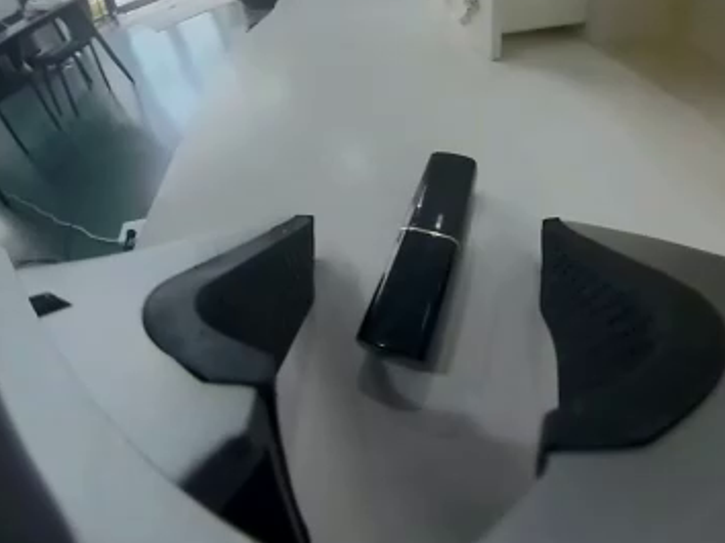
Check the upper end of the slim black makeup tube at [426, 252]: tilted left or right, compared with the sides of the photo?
Right
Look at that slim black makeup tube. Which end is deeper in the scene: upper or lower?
The upper end
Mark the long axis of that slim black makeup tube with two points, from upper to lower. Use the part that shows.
[457, 153] and [390, 358]
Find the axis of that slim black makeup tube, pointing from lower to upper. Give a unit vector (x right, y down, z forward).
(0.39, -0.89, 0.23)
